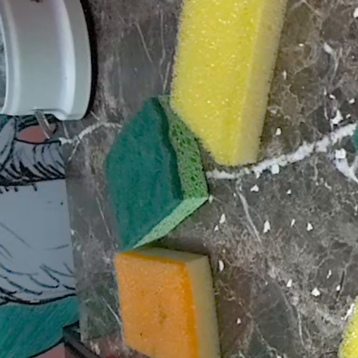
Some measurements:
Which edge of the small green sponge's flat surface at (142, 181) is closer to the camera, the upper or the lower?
The upper edge.

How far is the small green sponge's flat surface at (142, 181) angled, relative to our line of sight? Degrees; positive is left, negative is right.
72

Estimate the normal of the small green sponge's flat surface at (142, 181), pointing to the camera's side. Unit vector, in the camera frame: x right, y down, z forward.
[-0.93, 0.13, -0.35]

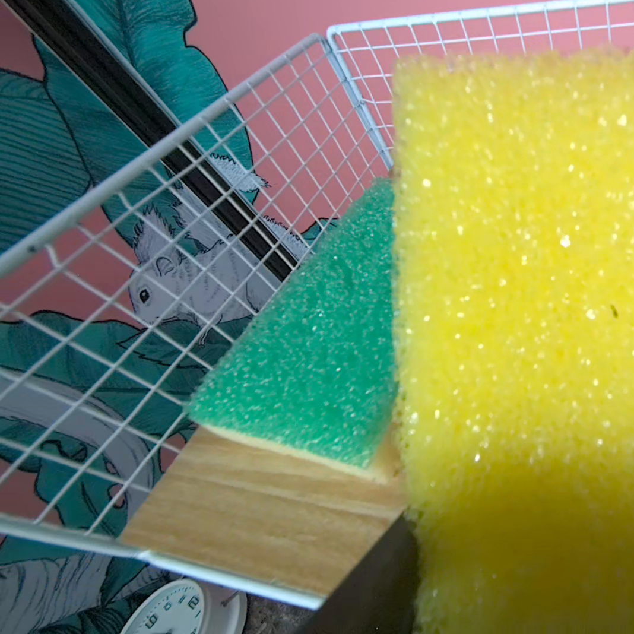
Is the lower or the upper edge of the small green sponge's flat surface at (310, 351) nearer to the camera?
The lower edge.

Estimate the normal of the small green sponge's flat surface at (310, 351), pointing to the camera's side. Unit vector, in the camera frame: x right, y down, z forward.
[-0.52, -0.59, -0.62]

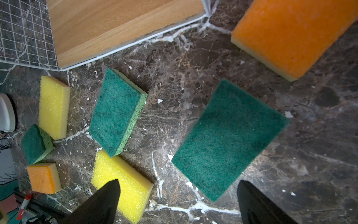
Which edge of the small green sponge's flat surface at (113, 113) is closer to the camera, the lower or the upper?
The upper edge.

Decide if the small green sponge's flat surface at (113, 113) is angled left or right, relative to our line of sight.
Left.

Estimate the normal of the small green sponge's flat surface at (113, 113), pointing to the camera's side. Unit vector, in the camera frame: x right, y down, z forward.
[-0.38, 0.11, -0.92]

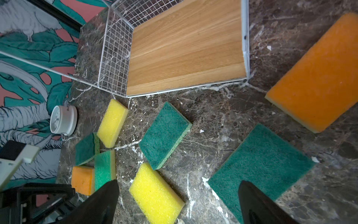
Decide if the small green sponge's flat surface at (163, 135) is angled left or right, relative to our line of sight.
Left.

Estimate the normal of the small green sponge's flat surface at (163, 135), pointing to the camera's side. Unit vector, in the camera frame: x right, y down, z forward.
[-0.50, -0.17, -0.85]

